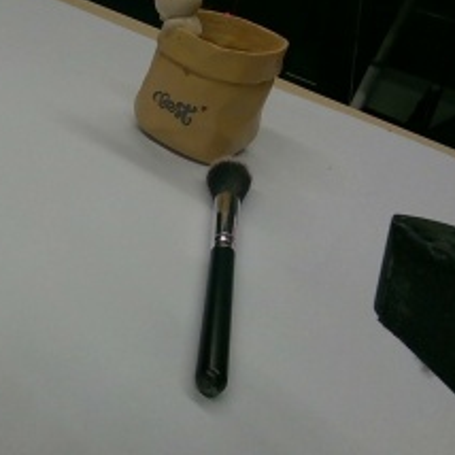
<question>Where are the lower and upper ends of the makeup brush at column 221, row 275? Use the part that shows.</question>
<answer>column 211, row 397 and column 230, row 160</answer>
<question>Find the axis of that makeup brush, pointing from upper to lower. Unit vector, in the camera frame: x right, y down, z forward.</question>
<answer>[-0.05, 0.61, -0.79]</answer>
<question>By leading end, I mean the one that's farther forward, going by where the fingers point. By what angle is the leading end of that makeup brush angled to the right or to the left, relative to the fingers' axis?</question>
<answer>15° right</answer>
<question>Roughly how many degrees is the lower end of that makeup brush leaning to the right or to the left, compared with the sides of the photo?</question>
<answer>5° left</answer>
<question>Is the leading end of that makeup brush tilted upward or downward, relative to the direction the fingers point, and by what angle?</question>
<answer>17° up</answer>
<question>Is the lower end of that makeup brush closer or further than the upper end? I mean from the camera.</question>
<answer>closer</answer>
